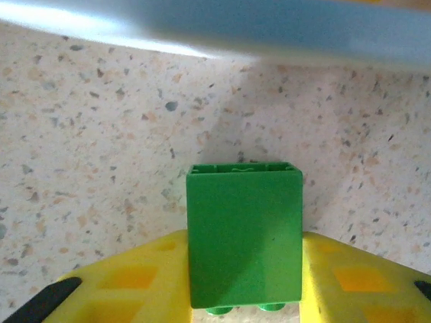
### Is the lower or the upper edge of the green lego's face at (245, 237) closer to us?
Upper

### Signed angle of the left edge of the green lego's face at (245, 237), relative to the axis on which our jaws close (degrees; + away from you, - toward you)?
-5

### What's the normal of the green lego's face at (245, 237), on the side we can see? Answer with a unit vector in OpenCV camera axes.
x=-0.03, y=0.11, z=-0.99

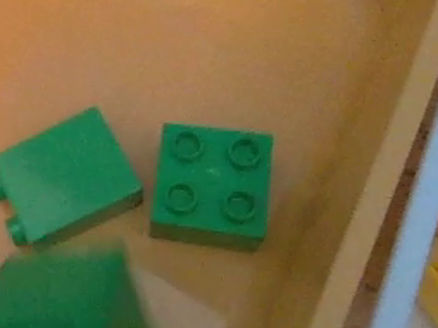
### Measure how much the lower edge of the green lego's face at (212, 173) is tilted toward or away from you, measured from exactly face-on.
13° toward

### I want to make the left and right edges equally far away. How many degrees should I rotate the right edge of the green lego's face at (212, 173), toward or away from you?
Turn it 5° toward me

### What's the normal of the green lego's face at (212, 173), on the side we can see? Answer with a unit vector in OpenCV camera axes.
x=0.08, y=-0.24, z=-0.97

